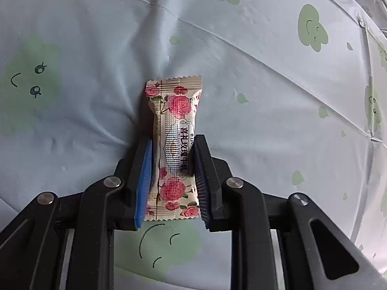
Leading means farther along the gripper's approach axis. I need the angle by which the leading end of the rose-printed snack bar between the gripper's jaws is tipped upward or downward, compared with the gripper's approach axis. Up by 57 deg.
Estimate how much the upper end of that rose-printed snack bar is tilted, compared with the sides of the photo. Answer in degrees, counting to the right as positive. 1
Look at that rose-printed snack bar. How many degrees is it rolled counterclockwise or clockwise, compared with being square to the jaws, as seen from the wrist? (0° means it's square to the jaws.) CW by 1 deg.
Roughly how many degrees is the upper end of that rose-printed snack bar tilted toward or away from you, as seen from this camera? Away by 1 deg.
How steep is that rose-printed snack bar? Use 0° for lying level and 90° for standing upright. 3 deg.
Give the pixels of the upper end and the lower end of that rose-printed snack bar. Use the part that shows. x=173, y=76 and x=171, y=220
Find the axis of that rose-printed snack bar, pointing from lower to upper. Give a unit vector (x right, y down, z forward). [0.00, -1.00, 0.04]
